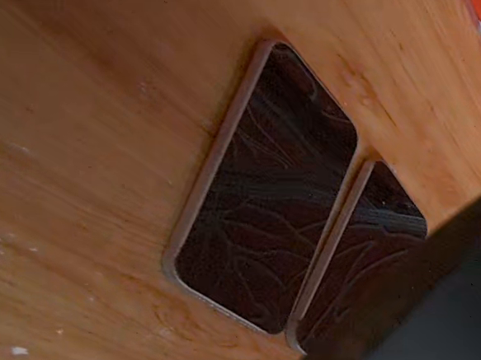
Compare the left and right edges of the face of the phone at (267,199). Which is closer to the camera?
Left.
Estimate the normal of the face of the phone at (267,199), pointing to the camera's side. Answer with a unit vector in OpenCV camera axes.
(0.68, 0.01, -0.73)
